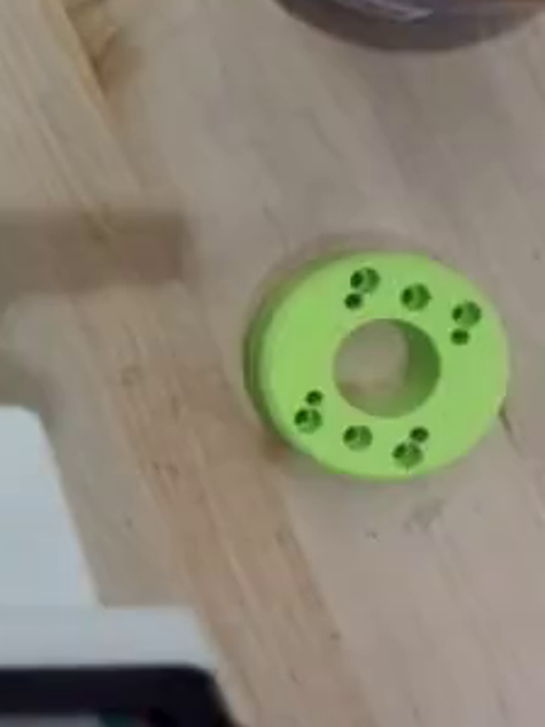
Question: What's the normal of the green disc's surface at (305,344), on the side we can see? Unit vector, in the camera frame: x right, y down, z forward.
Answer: [0.36, 0.15, -0.92]

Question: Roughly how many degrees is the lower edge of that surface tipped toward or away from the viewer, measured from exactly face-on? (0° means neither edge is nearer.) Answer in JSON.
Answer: {"direction": "away", "degrees": 8}

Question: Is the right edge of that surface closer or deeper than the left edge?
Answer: deeper

